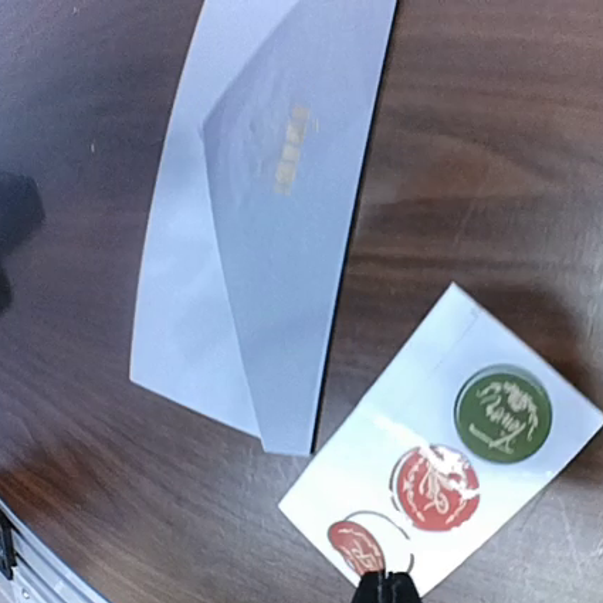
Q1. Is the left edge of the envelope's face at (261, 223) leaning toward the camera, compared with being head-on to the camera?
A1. No.

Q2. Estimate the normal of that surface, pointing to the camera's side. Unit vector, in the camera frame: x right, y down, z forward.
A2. [-0.54, -0.02, -0.84]

